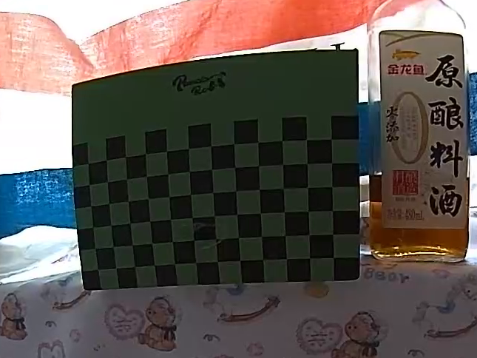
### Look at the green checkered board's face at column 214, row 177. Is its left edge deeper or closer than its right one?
Deeper.

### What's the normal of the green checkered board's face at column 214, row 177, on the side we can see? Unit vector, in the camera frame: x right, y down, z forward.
(-0.20, 0.02, -0.98)

